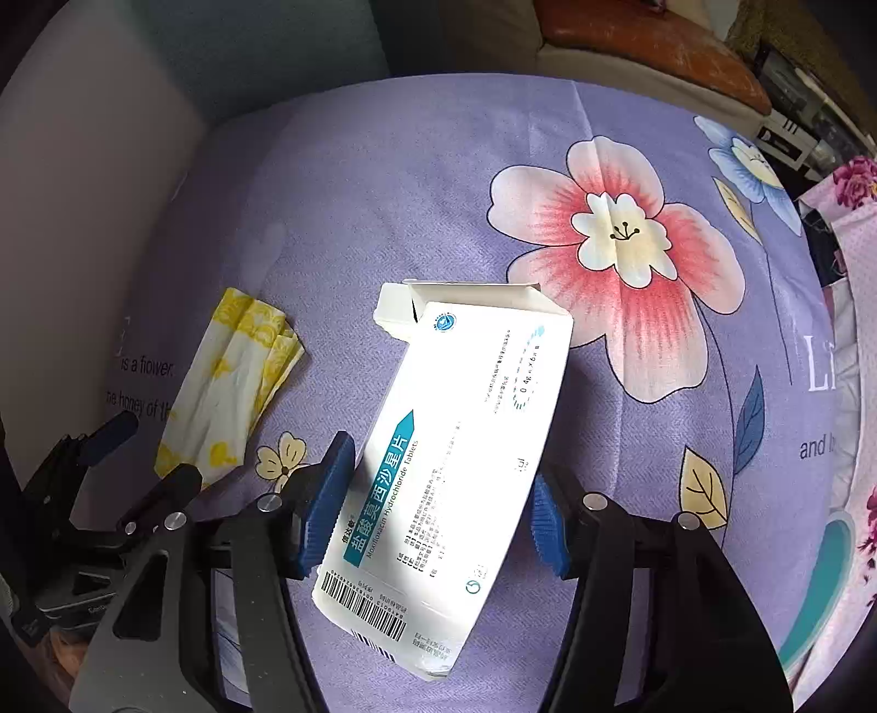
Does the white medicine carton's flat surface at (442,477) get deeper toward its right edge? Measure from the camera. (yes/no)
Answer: no
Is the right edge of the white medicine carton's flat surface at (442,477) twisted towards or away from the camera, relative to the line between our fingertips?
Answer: towards the camera
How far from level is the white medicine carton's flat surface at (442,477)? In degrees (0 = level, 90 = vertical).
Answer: 17°
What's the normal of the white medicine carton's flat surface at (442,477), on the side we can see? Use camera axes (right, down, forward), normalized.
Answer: x=-0.33, y=-0.42, z=-0.84
